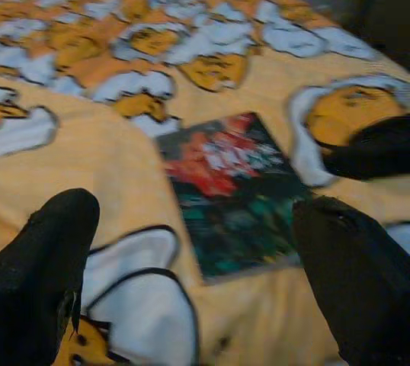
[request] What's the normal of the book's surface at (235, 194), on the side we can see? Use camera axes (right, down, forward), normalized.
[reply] x=0.00, y=-0.62, z=-0.79
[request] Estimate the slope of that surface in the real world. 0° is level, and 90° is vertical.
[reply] 6 degrees.
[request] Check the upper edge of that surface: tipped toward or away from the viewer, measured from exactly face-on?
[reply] Away from the viewer.
